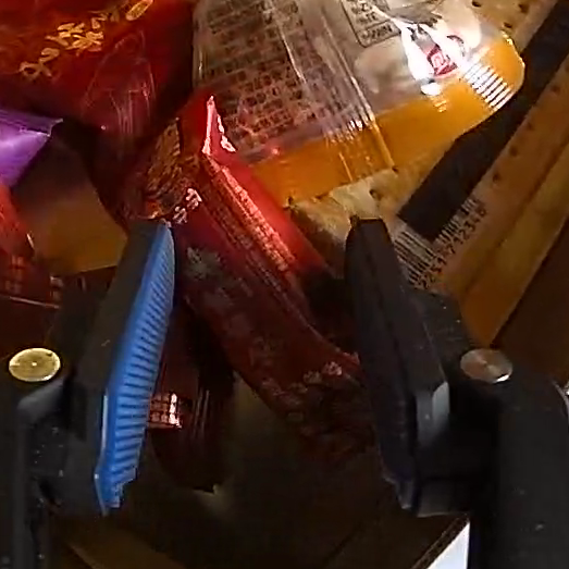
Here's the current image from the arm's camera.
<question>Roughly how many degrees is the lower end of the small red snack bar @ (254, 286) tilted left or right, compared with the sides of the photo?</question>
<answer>29 degrees right</answer>
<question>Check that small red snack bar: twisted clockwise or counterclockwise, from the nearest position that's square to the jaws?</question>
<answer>counterclockwise</answer>
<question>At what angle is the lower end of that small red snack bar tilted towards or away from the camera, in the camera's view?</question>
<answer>1 degree towards</answer>
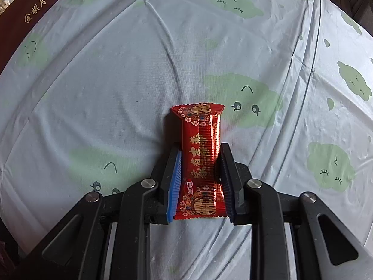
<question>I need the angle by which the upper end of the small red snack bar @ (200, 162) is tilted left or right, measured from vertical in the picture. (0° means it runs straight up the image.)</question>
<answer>0 degrees</answer>
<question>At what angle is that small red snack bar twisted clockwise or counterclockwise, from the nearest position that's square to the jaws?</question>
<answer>0 degrees</answer>
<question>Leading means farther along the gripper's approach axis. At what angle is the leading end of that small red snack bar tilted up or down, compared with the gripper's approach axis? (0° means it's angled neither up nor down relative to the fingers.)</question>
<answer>57 degrees up</answer>
